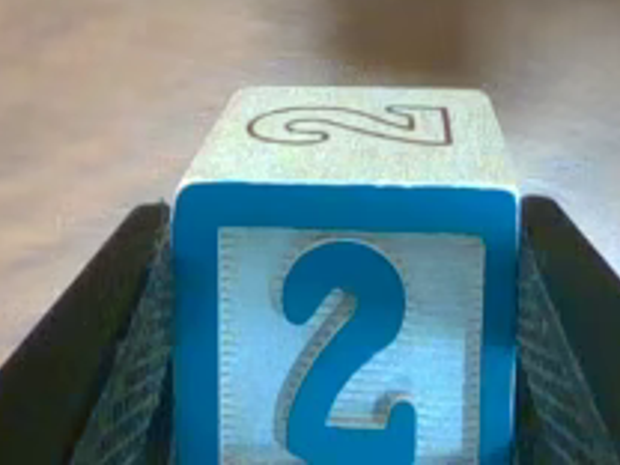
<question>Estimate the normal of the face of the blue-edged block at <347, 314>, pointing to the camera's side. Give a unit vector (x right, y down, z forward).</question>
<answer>x=-0.05, y=0.34, z=-0.94</answer>
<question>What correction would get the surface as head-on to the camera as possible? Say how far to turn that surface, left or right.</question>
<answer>Turn it right by 1 deg</answer>
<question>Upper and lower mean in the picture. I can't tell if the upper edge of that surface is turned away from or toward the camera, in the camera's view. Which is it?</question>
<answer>Toward the camera</answer>
